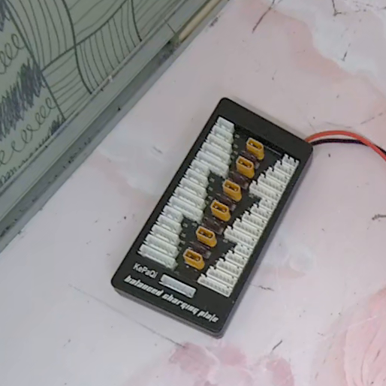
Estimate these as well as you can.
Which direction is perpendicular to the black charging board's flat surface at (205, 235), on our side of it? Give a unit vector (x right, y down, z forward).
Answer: [-0.08, -0.45, -0.89]
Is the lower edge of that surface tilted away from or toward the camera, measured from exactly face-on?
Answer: Toward the camera
